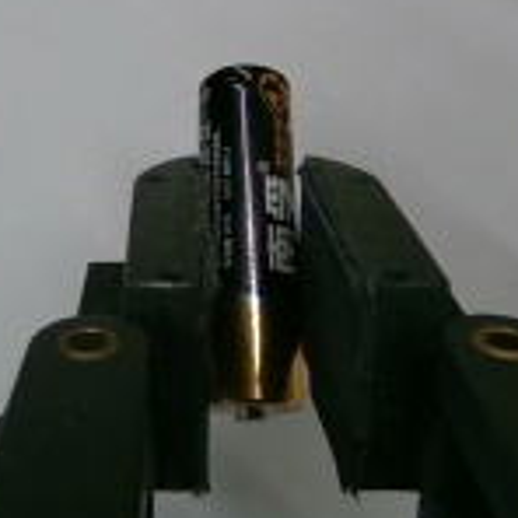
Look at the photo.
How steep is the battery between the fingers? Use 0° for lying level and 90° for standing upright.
7°.
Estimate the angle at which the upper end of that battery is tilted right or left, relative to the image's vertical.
Left by 2°.
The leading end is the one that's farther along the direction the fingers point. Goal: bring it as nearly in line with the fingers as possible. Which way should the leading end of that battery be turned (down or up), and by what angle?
Turn it down by 51°.
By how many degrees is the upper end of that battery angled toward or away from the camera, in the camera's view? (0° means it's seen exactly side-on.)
Away by 18°.
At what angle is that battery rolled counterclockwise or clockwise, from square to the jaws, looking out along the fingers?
Counterclockwise by 1°.
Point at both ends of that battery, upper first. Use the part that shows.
245,67 and 260,418
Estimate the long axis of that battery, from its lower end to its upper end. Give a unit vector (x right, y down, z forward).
(-0.04, -0.96, 0.27)
